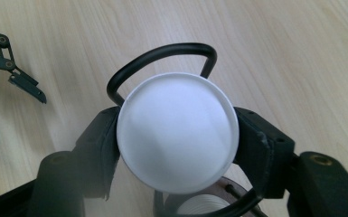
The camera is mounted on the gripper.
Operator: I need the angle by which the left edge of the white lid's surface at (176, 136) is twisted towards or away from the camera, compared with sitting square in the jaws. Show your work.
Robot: Normal (right, down, forward): x=0.06, y=-0.16, z=-0.99
Line between the fingertips: x=1.00, y=0.01, z=0.09
Result: away by 2°
